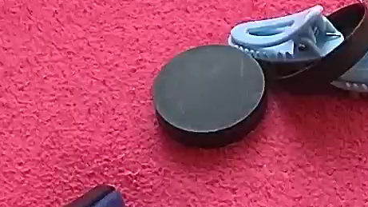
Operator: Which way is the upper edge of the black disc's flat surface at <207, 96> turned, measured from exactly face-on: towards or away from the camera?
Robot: Away from the camera.
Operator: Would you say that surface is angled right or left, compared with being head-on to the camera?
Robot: Left.
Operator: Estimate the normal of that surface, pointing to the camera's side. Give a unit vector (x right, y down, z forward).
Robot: x=-0.20, y=-0.60, z=-0.78
